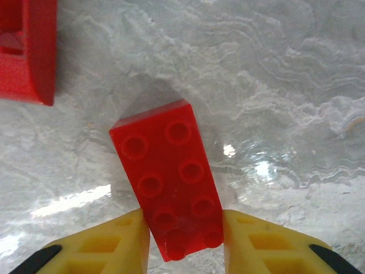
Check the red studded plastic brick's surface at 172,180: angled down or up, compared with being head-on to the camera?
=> down
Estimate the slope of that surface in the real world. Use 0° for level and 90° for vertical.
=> 1 degree
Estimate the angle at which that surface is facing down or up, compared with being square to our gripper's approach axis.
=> up by 11 degrees
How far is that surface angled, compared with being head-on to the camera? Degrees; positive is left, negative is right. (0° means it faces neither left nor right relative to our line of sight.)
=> -4
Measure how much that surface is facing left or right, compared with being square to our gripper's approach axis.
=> right by 6 degrees
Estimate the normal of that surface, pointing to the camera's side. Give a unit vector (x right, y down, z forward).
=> [0.10, 0.24, -0.96]
